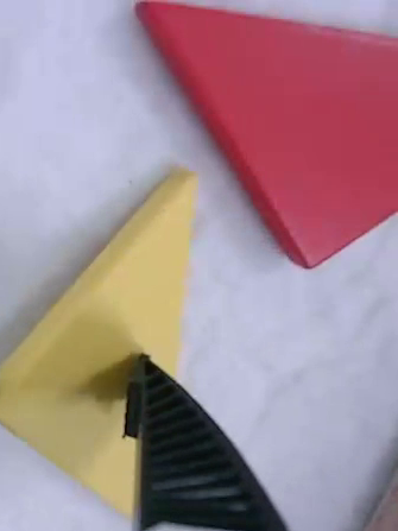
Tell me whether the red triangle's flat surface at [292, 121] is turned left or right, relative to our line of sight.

Right.

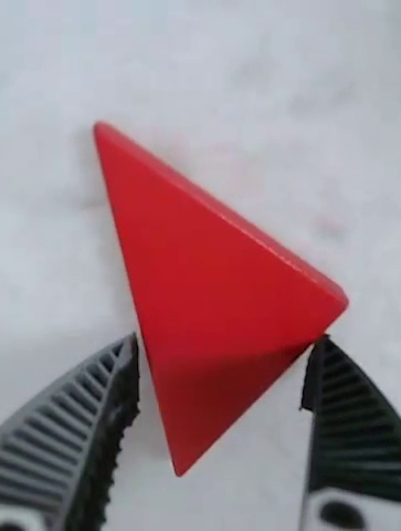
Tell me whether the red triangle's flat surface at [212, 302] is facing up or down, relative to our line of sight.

Down.

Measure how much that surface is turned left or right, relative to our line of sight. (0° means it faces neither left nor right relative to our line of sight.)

1° left.

